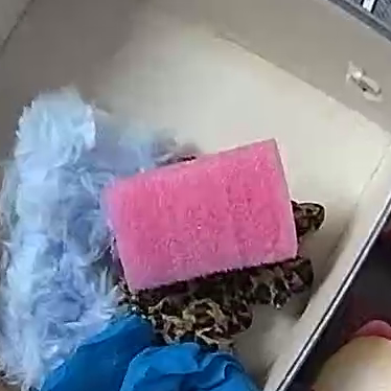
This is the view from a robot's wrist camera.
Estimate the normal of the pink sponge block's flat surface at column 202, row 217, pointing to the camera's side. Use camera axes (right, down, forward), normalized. [-0.09, 0.07, -0.99]
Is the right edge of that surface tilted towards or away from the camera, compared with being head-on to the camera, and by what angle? 4° towards the camera
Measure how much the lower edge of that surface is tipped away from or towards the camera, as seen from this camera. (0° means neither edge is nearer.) 6° away from the camera
